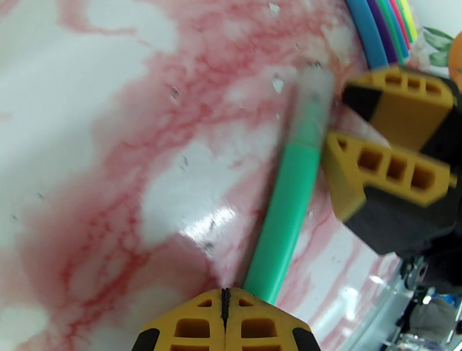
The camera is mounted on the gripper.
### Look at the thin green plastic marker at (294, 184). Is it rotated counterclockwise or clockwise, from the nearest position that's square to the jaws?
CW

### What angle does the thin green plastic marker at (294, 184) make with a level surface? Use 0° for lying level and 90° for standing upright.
3°

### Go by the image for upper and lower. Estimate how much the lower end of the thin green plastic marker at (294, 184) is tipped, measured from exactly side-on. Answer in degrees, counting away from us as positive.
-9

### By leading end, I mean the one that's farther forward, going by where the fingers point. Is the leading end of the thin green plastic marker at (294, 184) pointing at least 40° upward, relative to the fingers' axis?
Yes

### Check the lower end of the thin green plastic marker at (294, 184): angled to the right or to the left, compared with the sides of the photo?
Left

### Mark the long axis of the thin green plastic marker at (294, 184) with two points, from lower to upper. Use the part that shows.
(257, 299) and (318, 66)

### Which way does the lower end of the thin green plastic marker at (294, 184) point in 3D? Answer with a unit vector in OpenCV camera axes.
(-0.28, 0.96, -0.09)

